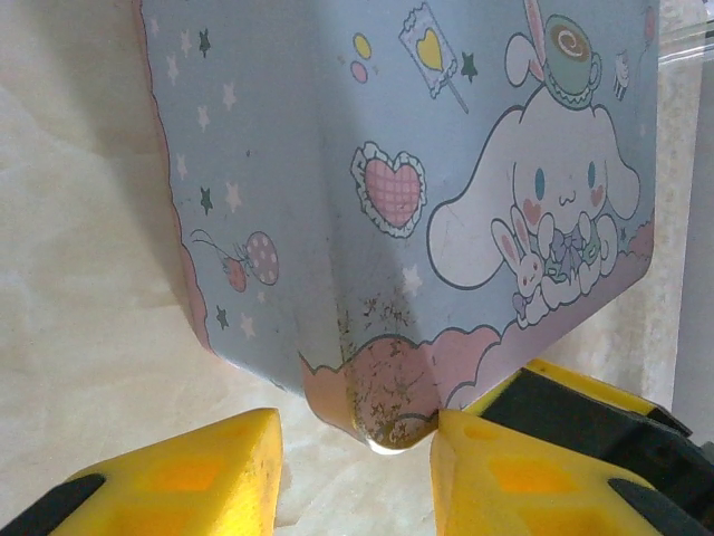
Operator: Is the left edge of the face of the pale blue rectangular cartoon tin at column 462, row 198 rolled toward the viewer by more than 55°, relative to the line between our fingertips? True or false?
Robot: false
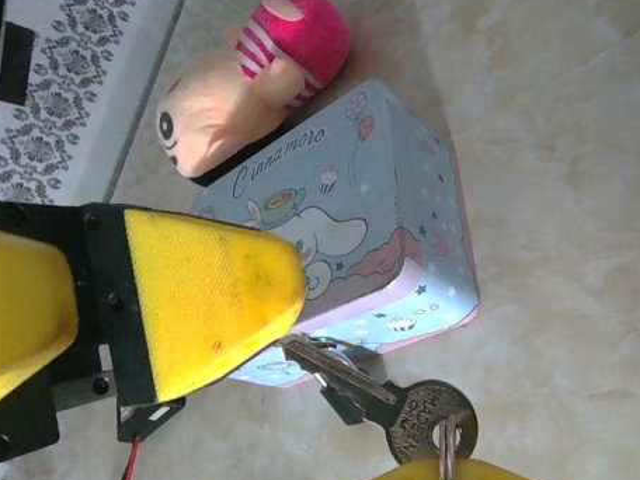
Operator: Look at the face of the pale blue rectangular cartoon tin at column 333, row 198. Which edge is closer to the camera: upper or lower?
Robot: lower
